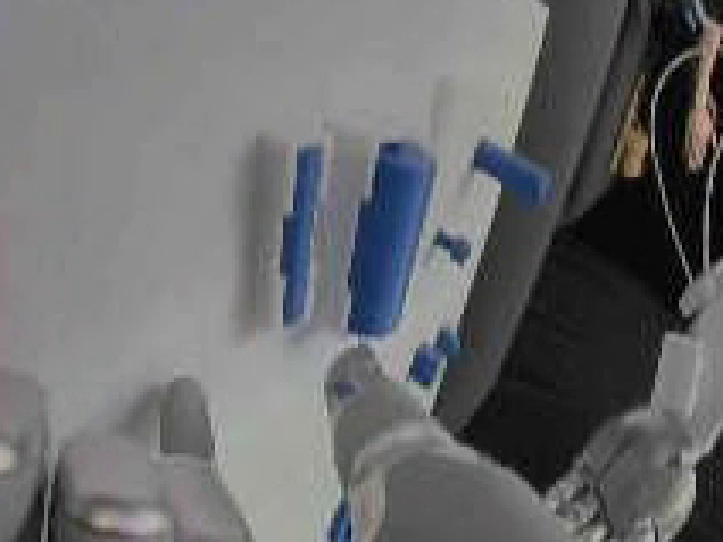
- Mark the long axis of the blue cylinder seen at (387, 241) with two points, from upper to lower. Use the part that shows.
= (412, 142) and (363, 337)
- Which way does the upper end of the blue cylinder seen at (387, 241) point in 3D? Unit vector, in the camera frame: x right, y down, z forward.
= (0.26, -0.88, -0.41)
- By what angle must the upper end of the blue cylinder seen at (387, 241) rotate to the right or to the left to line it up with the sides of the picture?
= turn it left by 14°
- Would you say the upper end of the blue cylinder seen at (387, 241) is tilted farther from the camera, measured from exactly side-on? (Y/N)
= N
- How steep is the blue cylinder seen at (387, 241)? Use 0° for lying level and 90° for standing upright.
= 3°
